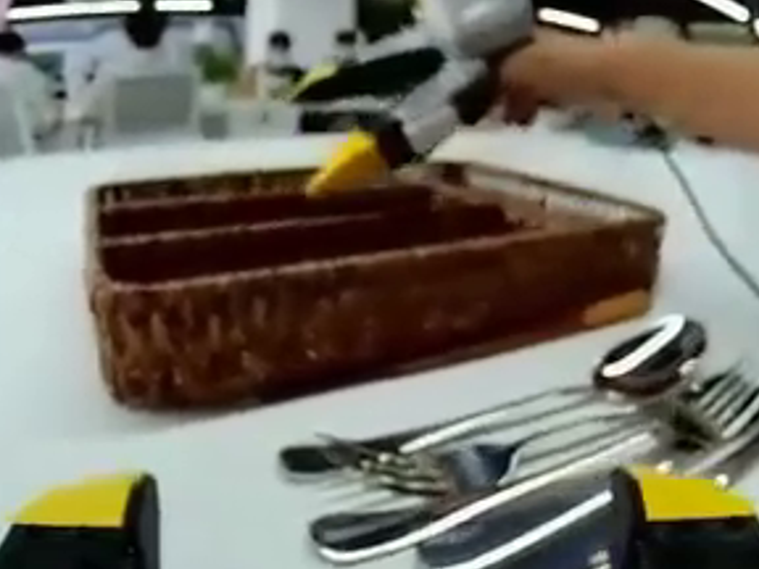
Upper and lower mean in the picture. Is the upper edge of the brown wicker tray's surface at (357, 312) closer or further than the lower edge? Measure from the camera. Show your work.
Normal (right, down, forward): (0.49, 0.27, -0.83)
Result: Closer
